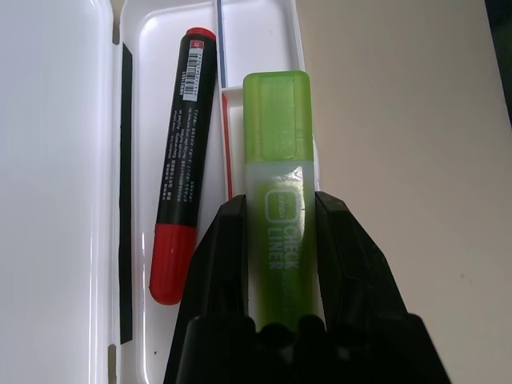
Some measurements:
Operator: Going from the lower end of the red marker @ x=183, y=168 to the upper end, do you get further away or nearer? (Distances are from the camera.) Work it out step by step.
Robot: Ends: upper x=201, y=28; lower x=166, y=304
Axis, lower to upper (right, down, forward): [0.08, -0.98, 0.19]
Result: further away
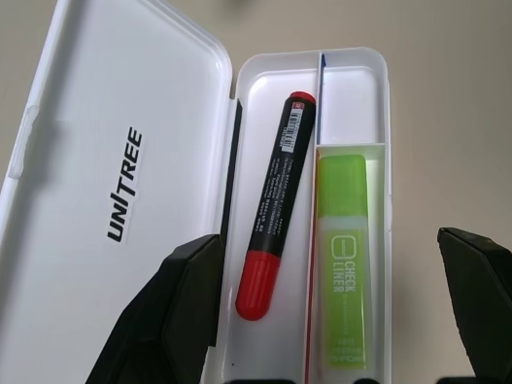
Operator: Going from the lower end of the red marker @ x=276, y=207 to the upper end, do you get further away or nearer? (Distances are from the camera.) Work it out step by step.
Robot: Ends: upper x=305, y=92; lower x=247, y=319
Axis, lower to upper (right, down, forward): [0.25, -0.91, 0.32]
Result: further away
